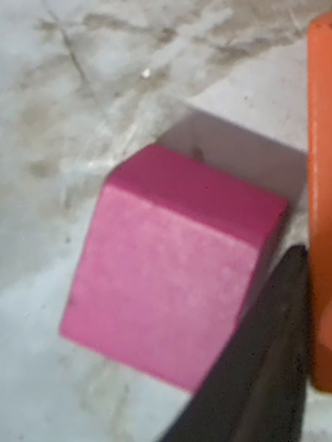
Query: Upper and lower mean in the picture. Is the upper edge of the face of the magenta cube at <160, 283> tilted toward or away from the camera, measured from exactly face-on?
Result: Toward
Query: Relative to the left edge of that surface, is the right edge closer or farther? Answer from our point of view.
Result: Closer
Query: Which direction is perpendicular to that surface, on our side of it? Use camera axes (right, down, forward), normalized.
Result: (-0.46, 0.41, -0.79)
